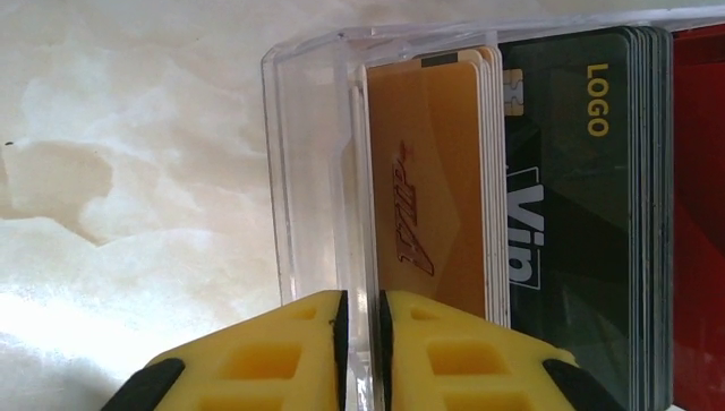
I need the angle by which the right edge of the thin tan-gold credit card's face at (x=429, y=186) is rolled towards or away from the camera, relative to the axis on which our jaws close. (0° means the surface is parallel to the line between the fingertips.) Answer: towards by 51°
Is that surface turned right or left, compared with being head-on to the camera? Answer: left
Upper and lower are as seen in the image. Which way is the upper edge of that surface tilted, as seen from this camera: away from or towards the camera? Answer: towards
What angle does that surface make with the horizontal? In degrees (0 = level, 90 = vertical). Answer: 60°
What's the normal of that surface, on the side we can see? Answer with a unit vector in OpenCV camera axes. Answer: [-0.77, 0.15, -0.62]
